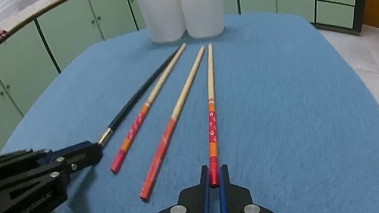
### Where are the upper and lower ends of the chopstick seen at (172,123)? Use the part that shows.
(204,46) and (143,200)

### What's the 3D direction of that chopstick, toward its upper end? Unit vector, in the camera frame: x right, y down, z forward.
[0.23, -0.66, 0.72]

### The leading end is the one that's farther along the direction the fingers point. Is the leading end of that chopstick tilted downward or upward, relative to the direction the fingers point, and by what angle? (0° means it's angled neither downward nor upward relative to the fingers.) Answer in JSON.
{"direction": "up", "degrees": 30}

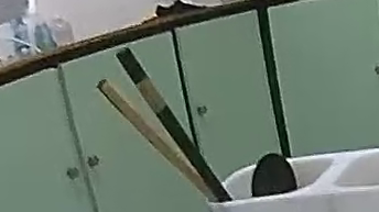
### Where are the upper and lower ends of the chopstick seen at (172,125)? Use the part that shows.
(120,48) and (226,202)

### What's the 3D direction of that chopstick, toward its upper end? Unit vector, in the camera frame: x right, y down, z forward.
[-0.54, -0.78, -0.31]

